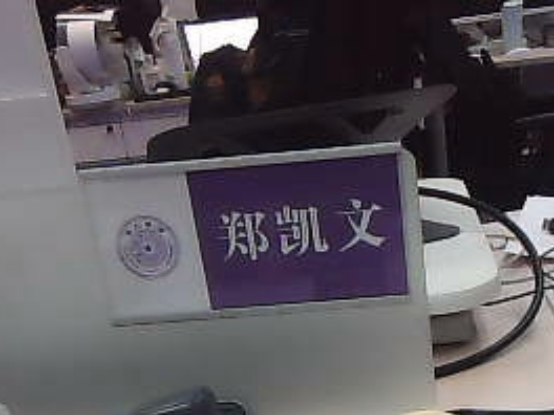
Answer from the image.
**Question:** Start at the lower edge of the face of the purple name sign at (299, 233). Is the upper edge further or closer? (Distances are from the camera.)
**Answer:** closer

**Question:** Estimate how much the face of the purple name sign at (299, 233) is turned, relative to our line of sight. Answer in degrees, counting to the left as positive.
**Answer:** 6

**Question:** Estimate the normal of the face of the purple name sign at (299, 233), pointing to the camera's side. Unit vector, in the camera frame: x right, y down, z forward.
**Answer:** (-0.12, 0.21, -0.97)

